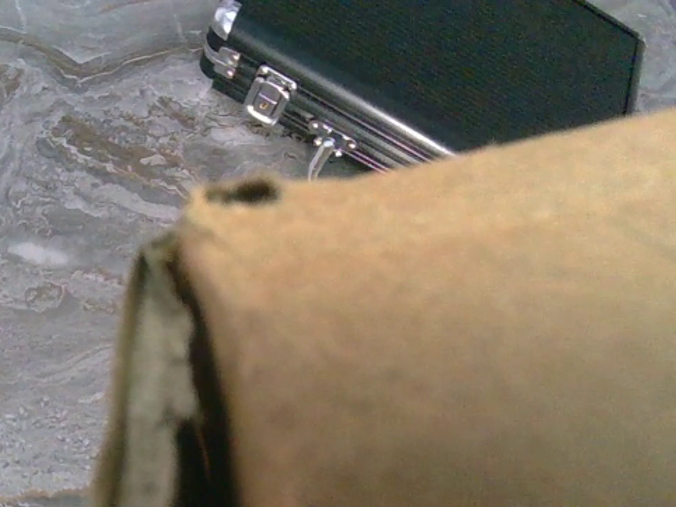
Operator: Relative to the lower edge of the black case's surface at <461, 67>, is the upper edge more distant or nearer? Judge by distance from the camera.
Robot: More distant.
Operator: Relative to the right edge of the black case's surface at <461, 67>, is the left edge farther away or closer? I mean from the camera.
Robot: Closer.
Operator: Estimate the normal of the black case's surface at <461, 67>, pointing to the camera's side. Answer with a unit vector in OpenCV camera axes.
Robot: [0.42, -0.40, -0.81]
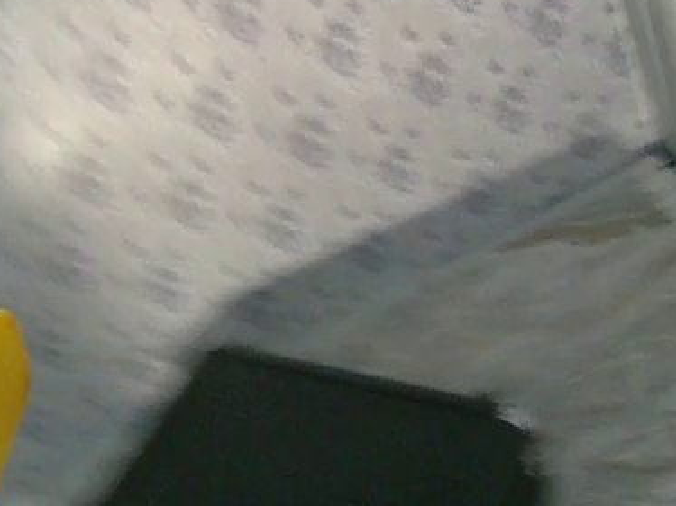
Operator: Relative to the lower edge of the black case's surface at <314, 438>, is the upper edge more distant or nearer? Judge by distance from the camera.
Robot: More distant.
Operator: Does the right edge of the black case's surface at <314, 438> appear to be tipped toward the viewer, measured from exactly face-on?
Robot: Yes.
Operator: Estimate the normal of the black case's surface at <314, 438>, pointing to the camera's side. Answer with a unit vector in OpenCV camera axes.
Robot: [-0.40, -0.68, -0.62]
